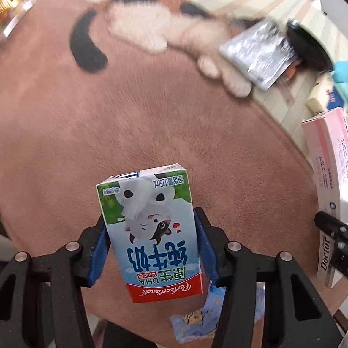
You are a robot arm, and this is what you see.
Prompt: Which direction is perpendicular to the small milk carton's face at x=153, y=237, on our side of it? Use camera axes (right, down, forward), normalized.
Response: x=0.11, y=0.05, z=-0.99

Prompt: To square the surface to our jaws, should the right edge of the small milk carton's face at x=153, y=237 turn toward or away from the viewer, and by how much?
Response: turn it 1 degree away from the viewer

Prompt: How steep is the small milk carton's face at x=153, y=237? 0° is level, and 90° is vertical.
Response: 5 degrees

